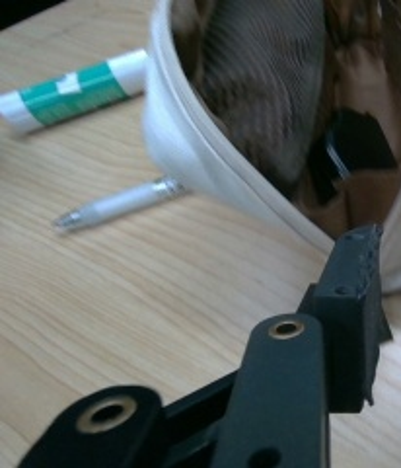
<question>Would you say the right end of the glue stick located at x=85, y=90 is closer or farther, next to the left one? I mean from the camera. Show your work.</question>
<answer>Ends: right x=153, y=63; left x=6, y=121
Axis, left to right (right, down, forward): (0.86, -0.49, -0.16)
Result: Closer.</answer>
